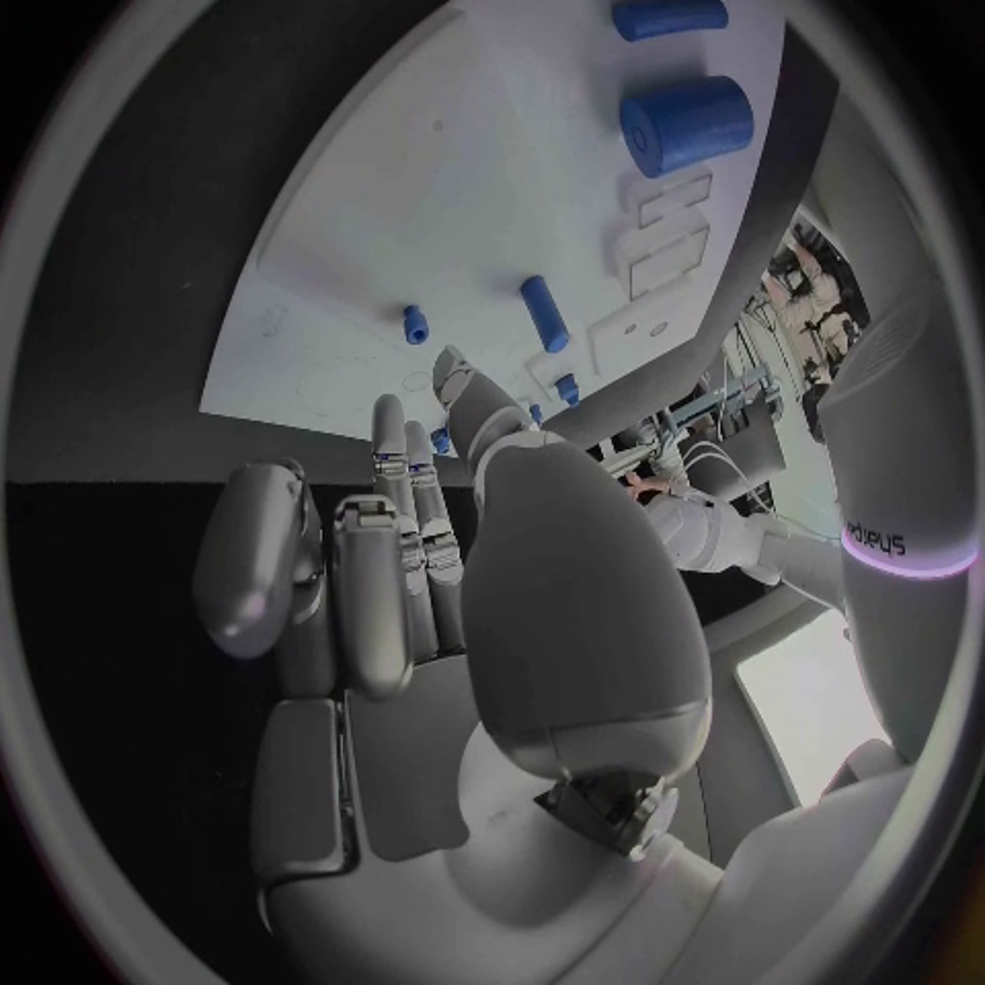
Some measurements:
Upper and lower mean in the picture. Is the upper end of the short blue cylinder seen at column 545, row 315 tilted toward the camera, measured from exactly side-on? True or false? False.
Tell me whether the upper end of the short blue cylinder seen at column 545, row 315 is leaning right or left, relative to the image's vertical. Left.
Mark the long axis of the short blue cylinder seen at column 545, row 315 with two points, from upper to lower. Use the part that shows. column 529, row 280 and column 561, row 350
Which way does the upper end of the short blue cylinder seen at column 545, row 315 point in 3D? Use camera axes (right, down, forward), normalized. [-0.32, -0.93, 0.20]
